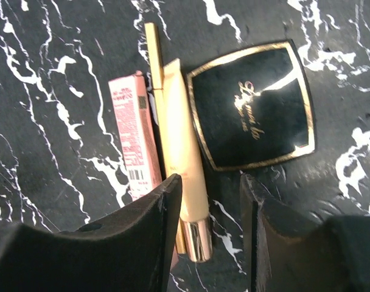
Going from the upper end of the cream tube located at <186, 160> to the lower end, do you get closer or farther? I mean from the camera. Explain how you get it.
Ends: lower <205, 261>; upper <168, 60>
Axis, upper to lower (right, down, forward): x=0.18, y=0.98, z=0.10
Result: farther

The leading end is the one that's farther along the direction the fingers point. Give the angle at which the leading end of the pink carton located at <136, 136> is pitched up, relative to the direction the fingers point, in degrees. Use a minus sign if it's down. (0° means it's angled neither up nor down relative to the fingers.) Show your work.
Ends: upper <124, 72>; lower <149, 197>
Axis, lower to upper (right, down, forward): x=-0.18, y=-0.98, z=-0.08
Fingers: x=0.08, y=-0.76, z=0.65
Result: 47

